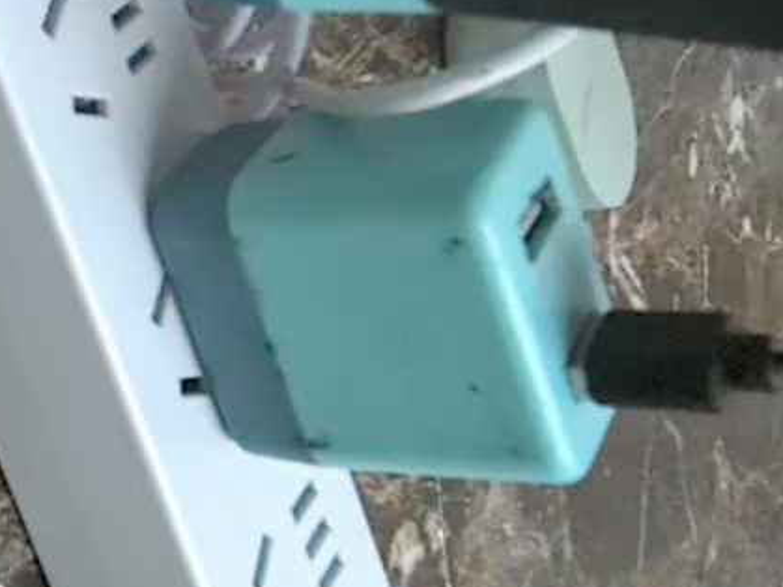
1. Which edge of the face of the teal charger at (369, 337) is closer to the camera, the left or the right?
right
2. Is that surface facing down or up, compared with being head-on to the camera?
down
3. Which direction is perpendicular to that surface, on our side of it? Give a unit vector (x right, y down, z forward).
(-0.34, 0.54, -0.77)
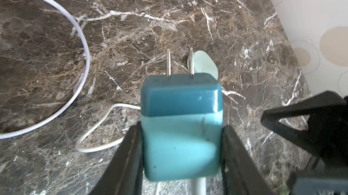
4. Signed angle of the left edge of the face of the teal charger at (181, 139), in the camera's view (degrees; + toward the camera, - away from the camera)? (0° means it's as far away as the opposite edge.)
5
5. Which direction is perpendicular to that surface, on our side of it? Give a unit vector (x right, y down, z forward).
(0.04, 0.33, -0.94)
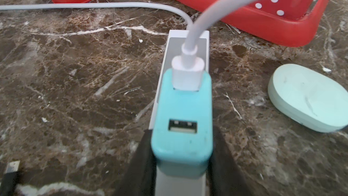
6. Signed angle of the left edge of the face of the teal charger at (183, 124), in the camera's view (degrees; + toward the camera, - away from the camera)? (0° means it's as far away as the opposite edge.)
-2
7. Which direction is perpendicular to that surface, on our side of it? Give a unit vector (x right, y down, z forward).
(-0.08, -0.38, -0.92)
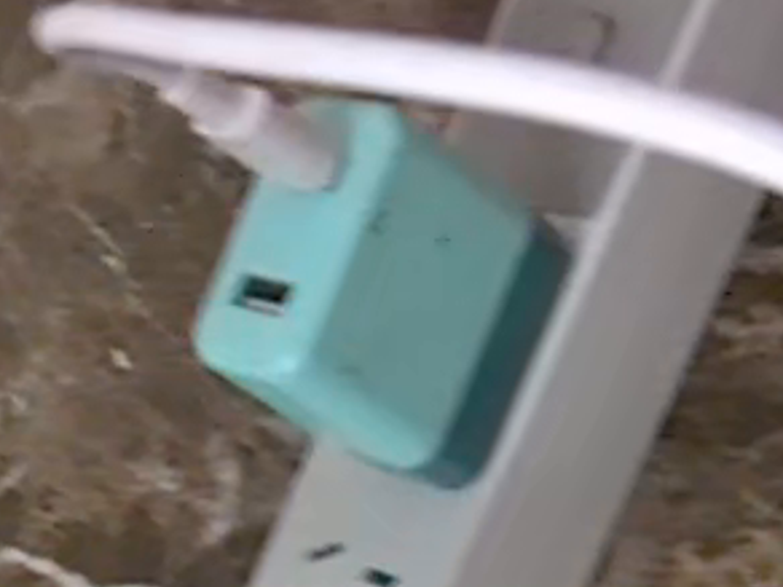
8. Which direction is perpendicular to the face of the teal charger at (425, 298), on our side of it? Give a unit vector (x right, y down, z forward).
(0.64, 0.17, -0.75)
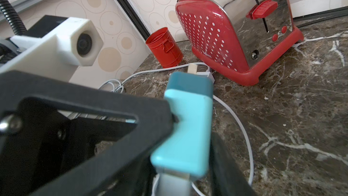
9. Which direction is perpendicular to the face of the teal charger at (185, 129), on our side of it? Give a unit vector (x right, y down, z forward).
(0.04, -0.35, -0.94)
